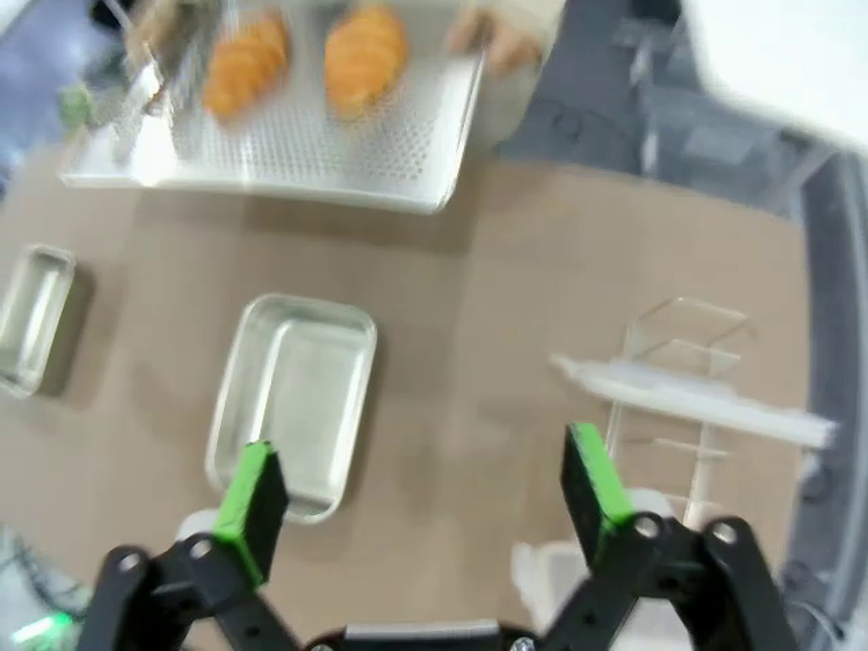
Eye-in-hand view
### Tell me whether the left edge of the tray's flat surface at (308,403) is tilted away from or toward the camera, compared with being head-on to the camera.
Away.

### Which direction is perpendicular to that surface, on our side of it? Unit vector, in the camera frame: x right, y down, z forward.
(-0.11, -0.24, -0.96)

